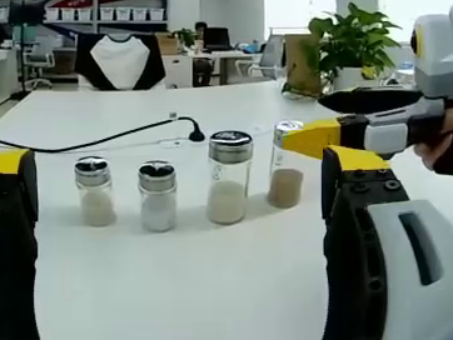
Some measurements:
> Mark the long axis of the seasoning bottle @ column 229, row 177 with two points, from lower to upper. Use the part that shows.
column 224, row 224 and column 232, row 130
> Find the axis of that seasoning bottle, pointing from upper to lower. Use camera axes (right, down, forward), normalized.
(-0.05, 0.87, 0.49)
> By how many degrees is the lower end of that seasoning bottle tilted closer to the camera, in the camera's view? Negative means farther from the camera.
-32
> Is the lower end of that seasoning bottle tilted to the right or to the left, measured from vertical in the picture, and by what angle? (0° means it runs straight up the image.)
to the left by 5°
